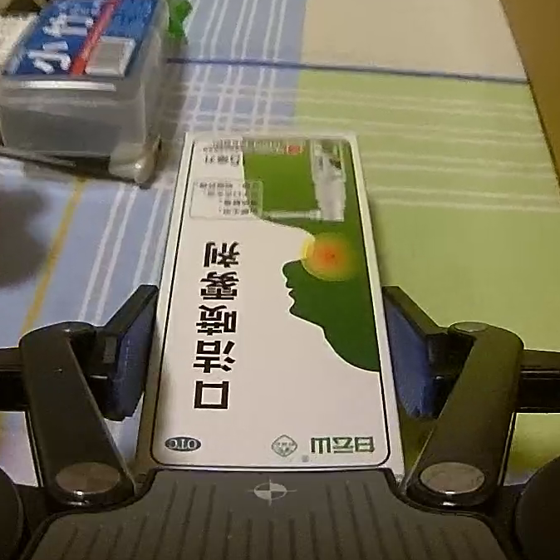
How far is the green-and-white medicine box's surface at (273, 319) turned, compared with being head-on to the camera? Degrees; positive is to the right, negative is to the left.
-1
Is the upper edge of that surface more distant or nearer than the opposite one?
more distant
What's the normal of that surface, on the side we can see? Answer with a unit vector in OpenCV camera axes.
(-0.01, -0.62, -0.78)
